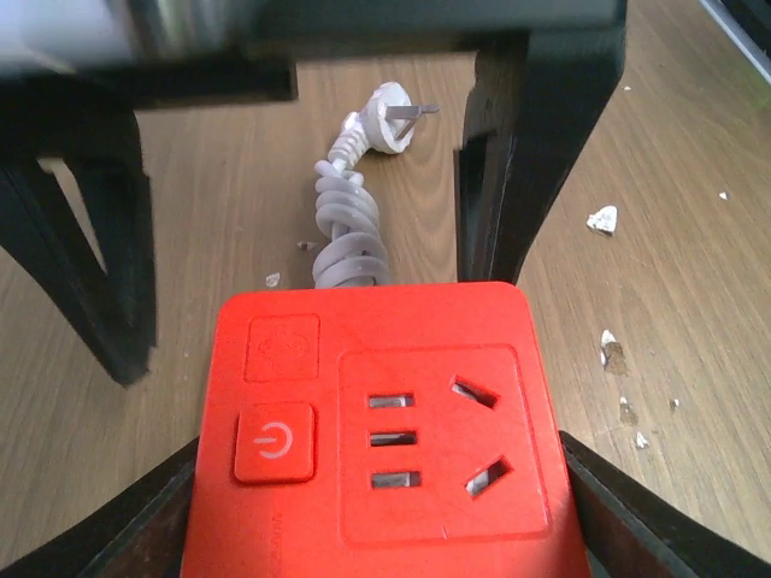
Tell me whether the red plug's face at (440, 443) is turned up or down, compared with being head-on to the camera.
up
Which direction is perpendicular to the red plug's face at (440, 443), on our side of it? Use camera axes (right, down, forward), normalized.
x=0.01, y=-0.50, z=-0.87
